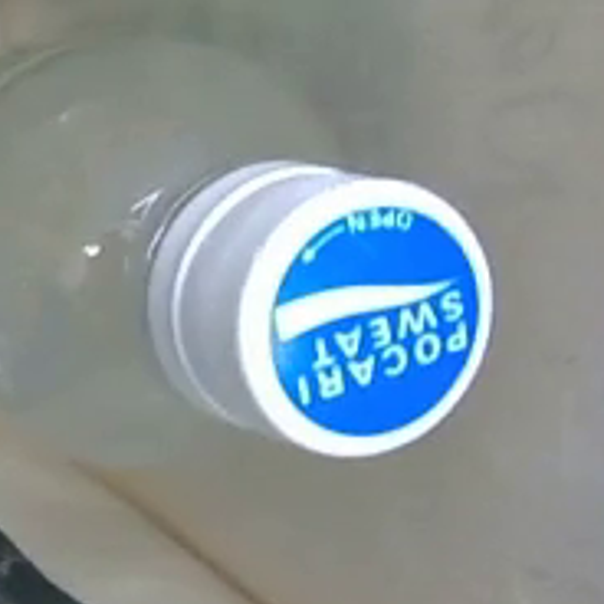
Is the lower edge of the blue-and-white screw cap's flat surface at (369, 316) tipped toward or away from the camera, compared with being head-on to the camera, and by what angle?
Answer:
Away by 9°
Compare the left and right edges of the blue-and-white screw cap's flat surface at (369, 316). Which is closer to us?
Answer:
Left
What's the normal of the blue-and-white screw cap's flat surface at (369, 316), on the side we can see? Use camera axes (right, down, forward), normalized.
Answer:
(0.50, 0.13, -0.86)
